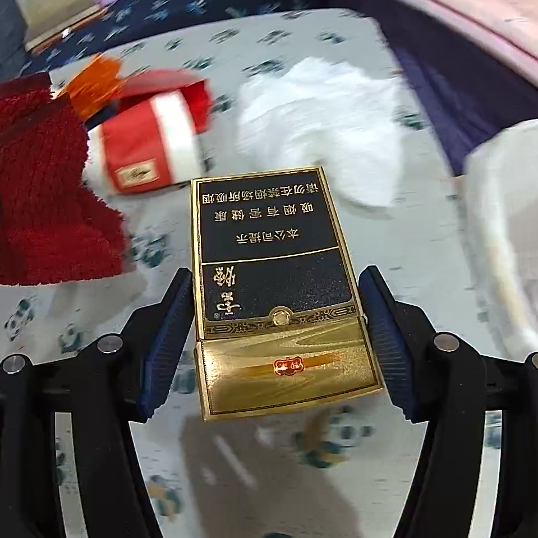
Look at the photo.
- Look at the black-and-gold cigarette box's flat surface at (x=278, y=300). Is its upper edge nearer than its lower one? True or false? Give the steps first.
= Normal (right, down, forward): (-0.02, -0.44, -0.90)
Result: false
